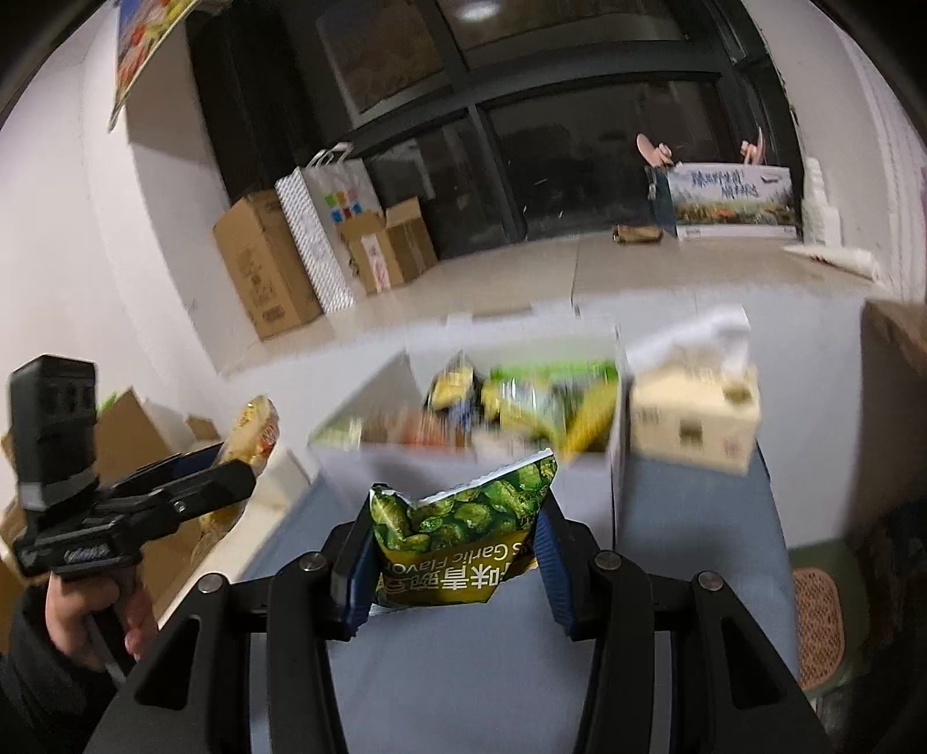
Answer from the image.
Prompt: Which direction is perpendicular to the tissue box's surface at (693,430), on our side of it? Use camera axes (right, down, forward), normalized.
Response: x=-0.60, y=0.52, z=-0.60

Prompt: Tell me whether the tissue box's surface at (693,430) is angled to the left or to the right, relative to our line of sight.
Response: left

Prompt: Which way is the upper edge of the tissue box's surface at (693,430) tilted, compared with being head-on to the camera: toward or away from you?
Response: toward

